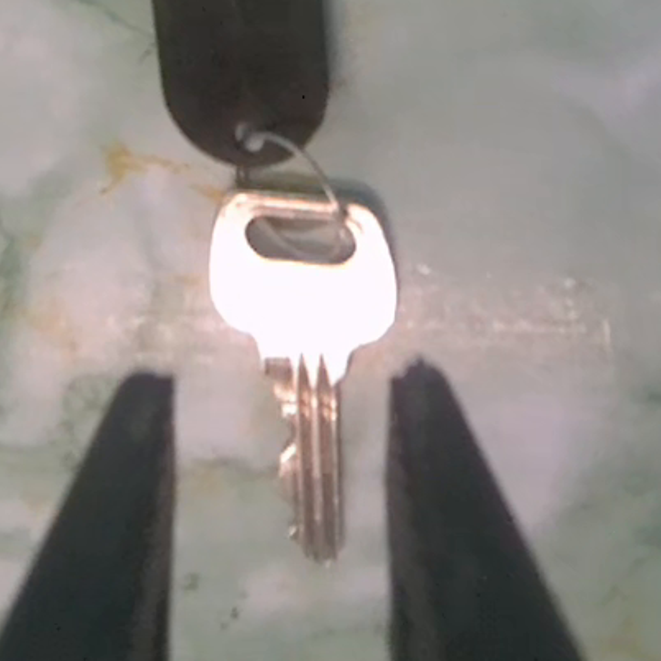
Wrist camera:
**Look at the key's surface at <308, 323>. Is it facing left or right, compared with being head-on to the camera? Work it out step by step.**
Normal (right, down, forward): x=-0.21, y=0.60, z=-0.78
Result: Left

